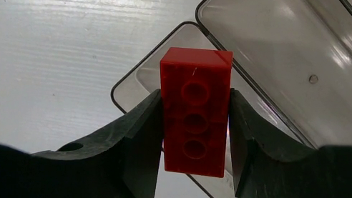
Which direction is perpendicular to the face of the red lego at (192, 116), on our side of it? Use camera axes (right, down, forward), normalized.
[-0.15, 0.45, -0.88]
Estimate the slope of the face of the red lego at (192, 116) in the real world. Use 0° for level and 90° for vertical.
10°
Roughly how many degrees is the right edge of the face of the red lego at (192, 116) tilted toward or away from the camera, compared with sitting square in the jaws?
2° toward the camera
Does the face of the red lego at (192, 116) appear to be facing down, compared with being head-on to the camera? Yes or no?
yes
